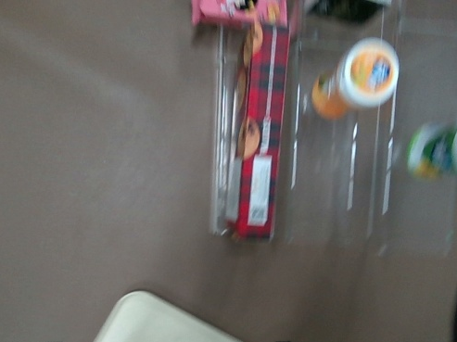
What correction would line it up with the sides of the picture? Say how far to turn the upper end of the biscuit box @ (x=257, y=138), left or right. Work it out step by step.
Ends: upper (x=268, y=22); lower (x=246, y=239)
Result: turn it left by 6°
